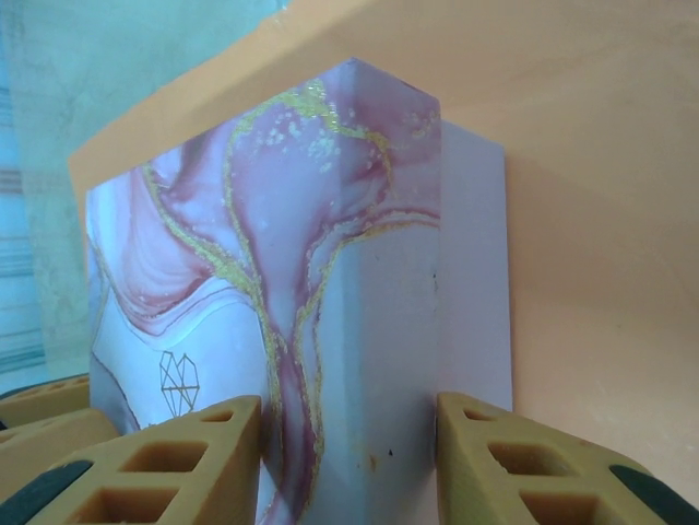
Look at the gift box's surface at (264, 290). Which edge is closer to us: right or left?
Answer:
The right edge
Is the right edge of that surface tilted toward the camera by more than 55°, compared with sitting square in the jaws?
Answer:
No
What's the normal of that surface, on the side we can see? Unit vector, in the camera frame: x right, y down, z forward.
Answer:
[-0.68, 0.05, -0.73]
